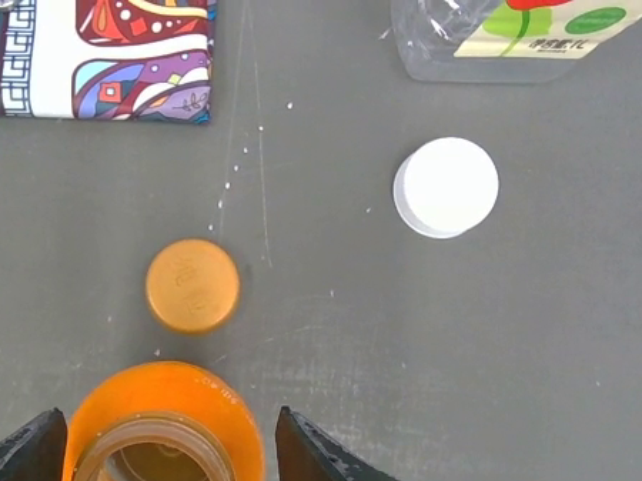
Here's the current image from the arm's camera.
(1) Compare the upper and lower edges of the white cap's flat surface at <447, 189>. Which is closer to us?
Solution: Lower.
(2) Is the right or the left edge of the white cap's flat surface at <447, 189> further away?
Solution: Right.
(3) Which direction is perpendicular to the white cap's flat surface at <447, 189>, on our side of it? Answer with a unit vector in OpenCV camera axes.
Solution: [0.17, -0.18, -0.97]
